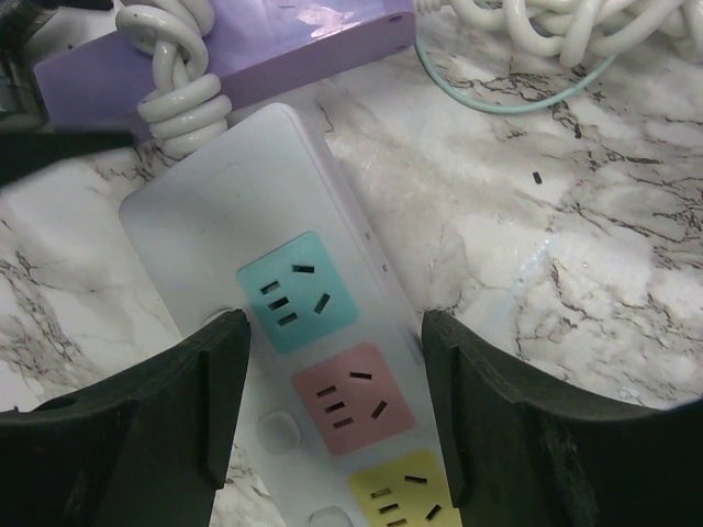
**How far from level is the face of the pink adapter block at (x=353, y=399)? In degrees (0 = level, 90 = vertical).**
6 deg

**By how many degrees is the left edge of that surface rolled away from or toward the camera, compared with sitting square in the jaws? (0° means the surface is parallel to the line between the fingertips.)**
away from the camera by 10 deg

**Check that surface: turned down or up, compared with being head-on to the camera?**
down

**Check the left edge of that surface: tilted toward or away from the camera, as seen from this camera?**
away from the camera

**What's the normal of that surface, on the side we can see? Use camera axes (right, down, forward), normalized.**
[-0.18, 0.12, -0.98]

